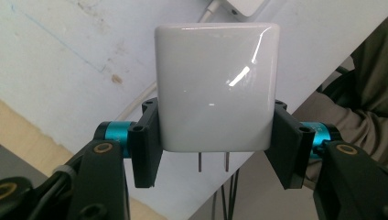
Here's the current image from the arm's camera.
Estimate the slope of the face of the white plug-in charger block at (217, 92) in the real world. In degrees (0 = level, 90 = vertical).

3°

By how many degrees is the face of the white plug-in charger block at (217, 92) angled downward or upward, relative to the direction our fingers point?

up by 4°

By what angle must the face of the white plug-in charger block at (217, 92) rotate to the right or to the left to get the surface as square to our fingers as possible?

turn it right by 1°

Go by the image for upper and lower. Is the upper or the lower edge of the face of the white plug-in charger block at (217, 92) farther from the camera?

lower

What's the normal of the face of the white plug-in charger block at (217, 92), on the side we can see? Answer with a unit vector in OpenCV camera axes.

[-0.02, 0.24, -0.97]

